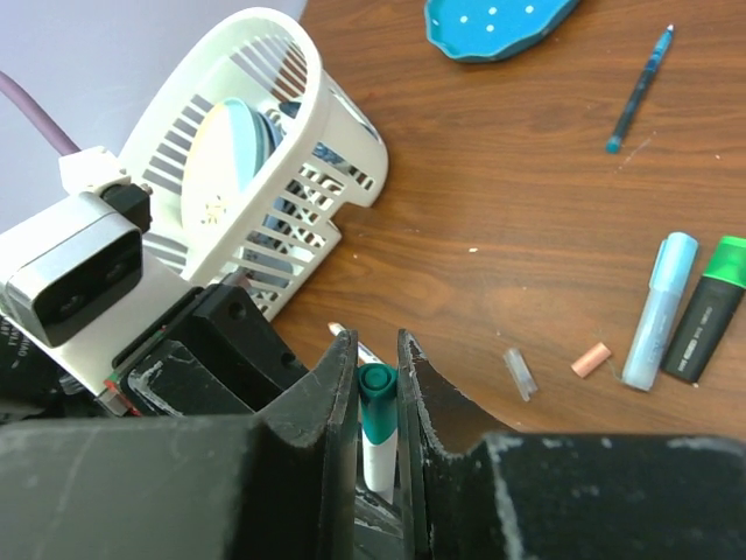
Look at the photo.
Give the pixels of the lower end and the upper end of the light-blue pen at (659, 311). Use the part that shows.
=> (634, 387) and (683, 233)
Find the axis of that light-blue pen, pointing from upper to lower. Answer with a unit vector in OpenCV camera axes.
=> [-0.34, 0.94, -0.08]
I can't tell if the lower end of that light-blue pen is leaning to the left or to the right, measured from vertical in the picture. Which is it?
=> Left
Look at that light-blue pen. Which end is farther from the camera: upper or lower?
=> Upper
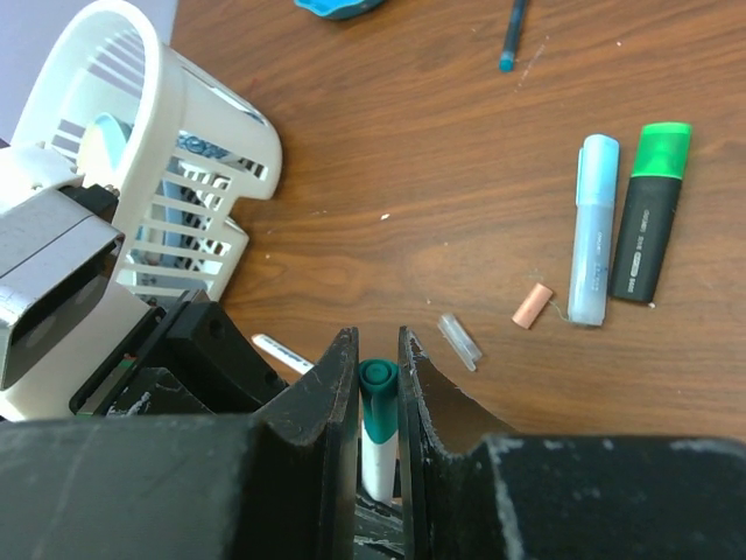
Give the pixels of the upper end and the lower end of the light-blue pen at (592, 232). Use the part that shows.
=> (599, 134) and (586, 325)
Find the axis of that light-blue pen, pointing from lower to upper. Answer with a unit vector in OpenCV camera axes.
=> [0.11, -0.99, 0.11]
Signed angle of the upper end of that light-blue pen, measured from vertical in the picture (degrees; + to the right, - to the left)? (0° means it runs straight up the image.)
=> 4
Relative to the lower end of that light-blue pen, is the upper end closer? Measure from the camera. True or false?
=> False
